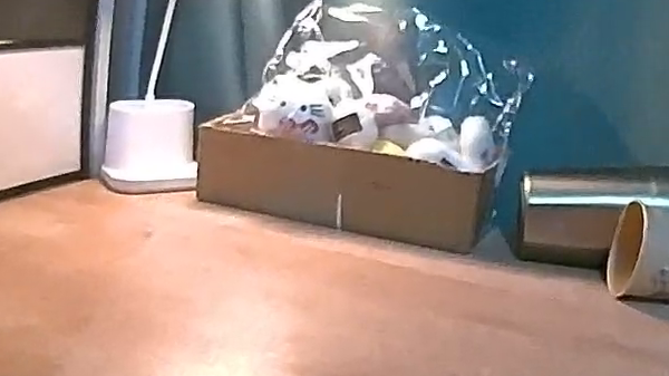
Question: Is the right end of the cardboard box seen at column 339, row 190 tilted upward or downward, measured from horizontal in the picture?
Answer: down

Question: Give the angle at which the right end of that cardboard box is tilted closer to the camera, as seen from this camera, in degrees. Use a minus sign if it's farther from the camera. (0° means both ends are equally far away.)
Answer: 21

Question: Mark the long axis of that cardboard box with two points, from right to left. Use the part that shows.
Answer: column 487, row 223 and column 191, row 159

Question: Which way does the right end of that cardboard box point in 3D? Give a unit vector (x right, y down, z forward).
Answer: [0.92, 0.20, -0.34]

